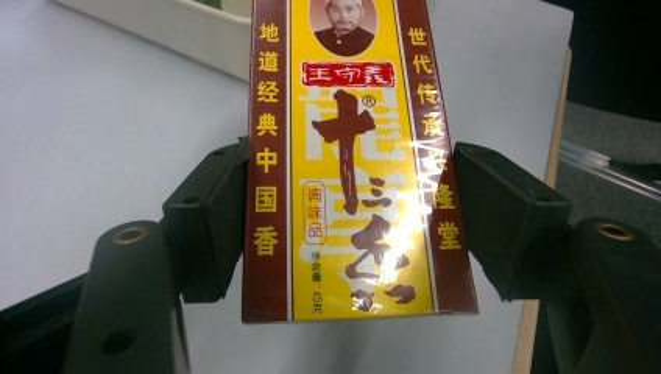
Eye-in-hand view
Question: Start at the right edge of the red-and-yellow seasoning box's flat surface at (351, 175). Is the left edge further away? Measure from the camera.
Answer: No

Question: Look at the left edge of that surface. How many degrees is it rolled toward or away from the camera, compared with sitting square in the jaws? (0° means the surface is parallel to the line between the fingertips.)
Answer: 6 degrees toward the camera

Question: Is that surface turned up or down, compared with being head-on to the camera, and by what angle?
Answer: 20 degrees up

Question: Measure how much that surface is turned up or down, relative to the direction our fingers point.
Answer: 36 degrees up

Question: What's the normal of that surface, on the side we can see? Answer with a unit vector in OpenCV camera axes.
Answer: x=0.10, y=-0.31, z=-0.95

